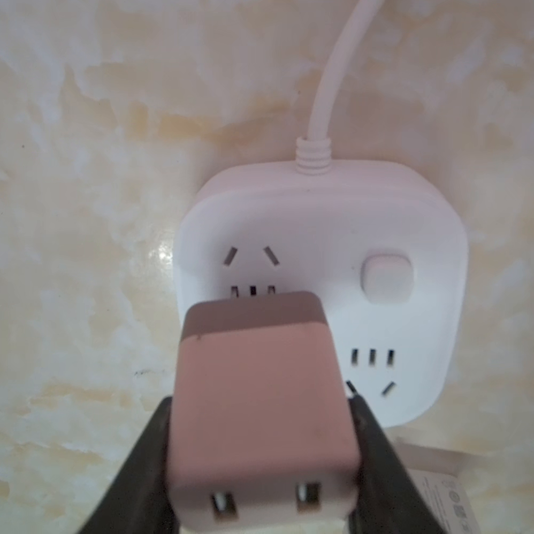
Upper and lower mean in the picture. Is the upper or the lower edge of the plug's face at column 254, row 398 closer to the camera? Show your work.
Normal (right, down, forward): x=-0.07, y=-0.77, z=-0.64
Result: the lower edge
